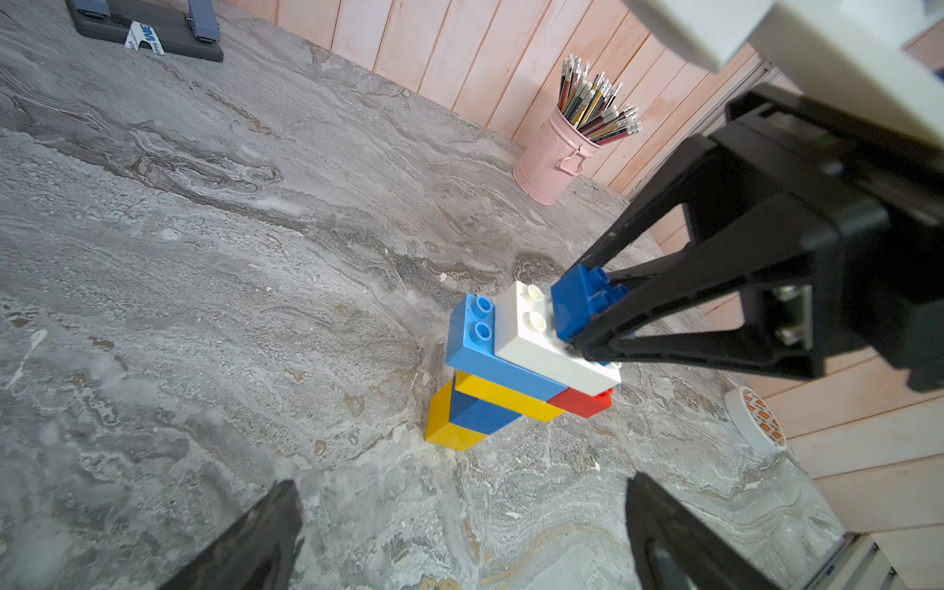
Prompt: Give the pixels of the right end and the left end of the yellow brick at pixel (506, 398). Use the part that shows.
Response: (562, 418) and (454, 379)

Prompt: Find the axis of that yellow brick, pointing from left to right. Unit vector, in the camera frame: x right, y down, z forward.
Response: (0.95, 0.32, 0.03)

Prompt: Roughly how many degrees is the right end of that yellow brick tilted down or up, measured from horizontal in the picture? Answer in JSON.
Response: {"direction": "down", "degrees": 20}

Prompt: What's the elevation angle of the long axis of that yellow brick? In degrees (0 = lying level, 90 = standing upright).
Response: 15 degrees.

